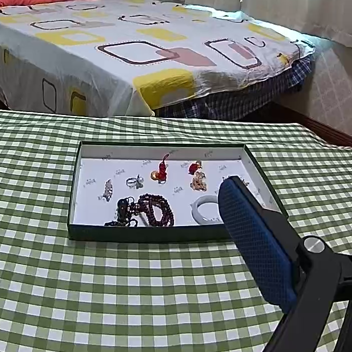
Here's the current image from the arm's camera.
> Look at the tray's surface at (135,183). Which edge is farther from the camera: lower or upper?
The upper edge
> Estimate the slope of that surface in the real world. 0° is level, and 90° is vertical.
0 degrees
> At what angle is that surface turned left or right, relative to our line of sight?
8 degrees right
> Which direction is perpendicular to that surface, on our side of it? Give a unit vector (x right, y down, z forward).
[0.16, -0.78, -0.60]
